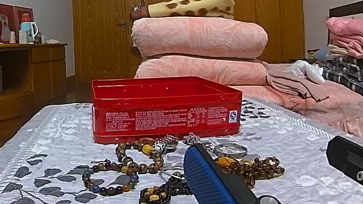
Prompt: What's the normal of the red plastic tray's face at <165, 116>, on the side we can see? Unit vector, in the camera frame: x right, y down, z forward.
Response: x=0.33, y=0.19, z=-0.93

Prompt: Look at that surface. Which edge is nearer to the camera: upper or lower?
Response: Upper

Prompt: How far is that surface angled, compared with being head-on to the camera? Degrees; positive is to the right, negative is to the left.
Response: 16

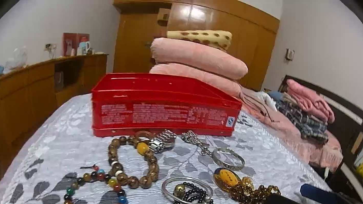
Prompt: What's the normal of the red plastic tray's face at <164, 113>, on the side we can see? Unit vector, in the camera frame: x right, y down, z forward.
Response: x=0.32, y=0.29, z=-0.90

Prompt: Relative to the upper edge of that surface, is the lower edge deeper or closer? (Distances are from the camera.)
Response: Deeper

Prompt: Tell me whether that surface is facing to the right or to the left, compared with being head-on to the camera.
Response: Right

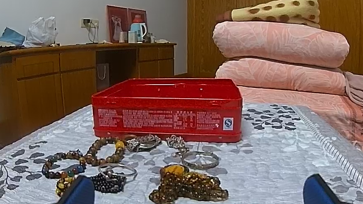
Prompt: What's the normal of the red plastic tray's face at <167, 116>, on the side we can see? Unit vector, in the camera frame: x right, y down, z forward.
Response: x=-0.12, y=0.21, z=-0.97

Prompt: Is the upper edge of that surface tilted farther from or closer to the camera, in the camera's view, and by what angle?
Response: 15° closer

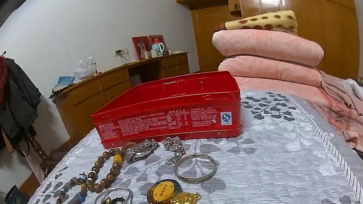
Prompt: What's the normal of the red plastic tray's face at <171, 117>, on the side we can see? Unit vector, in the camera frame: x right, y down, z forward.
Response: x=-0.18, y=0.29, z=-0.94

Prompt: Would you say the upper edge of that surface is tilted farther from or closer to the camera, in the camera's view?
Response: Closer

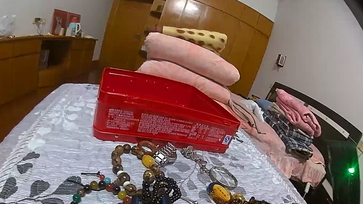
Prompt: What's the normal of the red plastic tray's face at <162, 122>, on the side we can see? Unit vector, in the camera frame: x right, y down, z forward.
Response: x=0.36, y=0.35, z=-0.86

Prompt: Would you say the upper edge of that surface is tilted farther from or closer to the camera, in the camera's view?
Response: Closer

